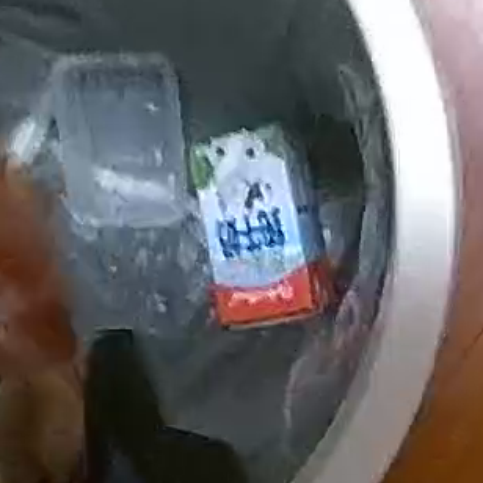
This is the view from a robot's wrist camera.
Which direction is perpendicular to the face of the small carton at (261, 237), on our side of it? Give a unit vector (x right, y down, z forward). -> [-0.39, 0.05, -0.92]
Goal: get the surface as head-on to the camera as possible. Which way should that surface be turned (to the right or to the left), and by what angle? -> turn it 22 degrees to the right
